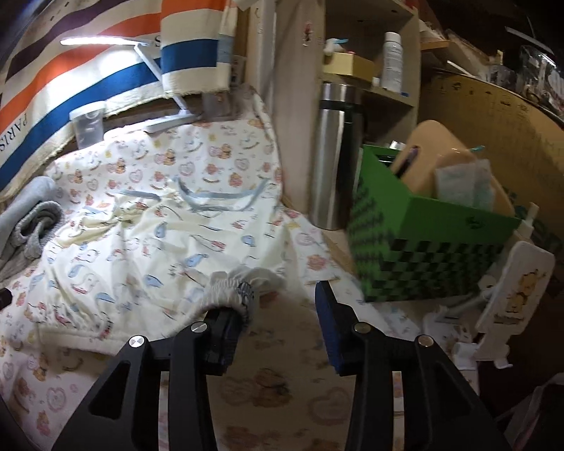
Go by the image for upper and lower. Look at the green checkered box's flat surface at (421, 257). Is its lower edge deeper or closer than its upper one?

deeper

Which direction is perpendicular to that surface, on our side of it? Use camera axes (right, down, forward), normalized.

x=-0.09, y=0.61, z=-0.79

